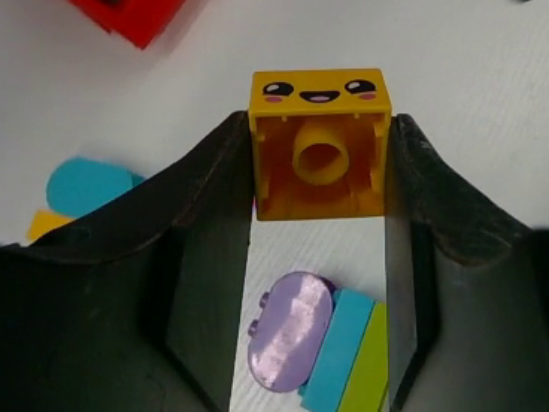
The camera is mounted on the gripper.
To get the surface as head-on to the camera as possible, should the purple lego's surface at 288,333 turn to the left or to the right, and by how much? Turn it 16 degrees to the right
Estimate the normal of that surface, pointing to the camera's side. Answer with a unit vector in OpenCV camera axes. [-0.29, -0.18, -0.94]
